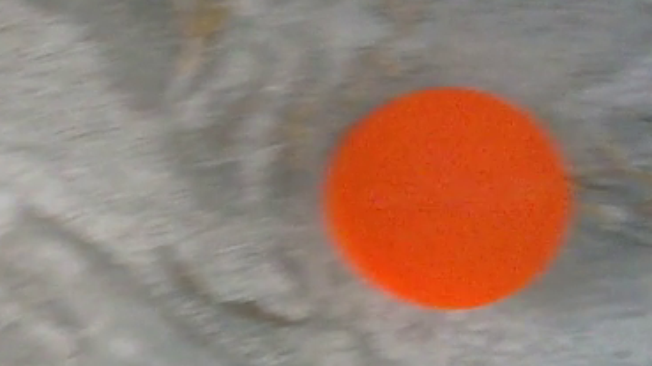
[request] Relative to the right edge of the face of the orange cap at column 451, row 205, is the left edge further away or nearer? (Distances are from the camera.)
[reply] Nearer.
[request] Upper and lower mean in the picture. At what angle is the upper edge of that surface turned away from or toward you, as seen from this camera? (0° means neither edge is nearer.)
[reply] 2° away from me.
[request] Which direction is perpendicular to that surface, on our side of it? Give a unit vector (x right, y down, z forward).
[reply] x=0.09, y=-0.06, z=-0.99
